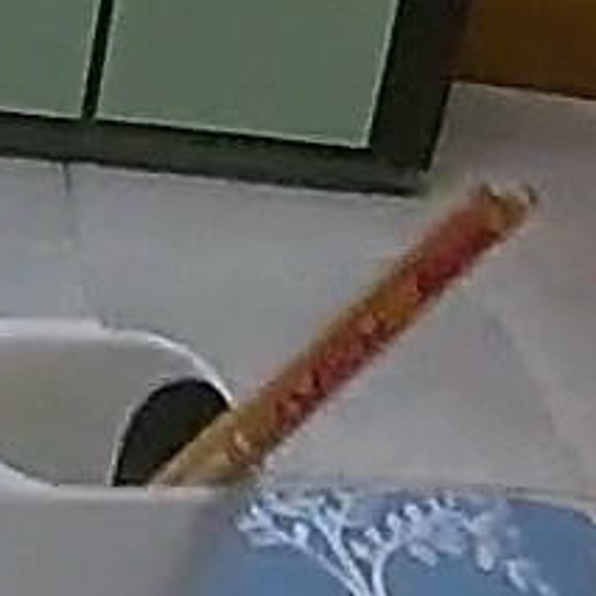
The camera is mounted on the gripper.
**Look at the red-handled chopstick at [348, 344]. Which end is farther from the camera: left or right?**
left

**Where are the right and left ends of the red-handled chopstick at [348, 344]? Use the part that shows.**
[519, 182] and [171, 502]

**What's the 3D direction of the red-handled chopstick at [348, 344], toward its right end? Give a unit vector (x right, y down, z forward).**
x=0.63, y=-0.60, z=-0.49

